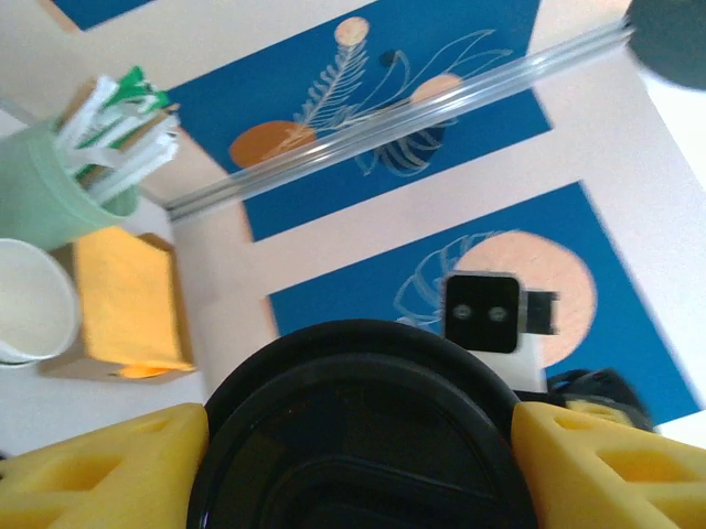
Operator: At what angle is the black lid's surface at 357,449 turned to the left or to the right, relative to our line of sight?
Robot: 5 degrees left
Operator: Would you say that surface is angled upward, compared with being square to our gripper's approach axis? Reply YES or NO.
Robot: YES
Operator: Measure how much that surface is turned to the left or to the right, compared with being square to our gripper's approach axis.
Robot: 6 degrees left
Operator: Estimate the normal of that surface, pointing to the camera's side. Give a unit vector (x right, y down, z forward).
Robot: [-0.10, -0.25, -0.96]
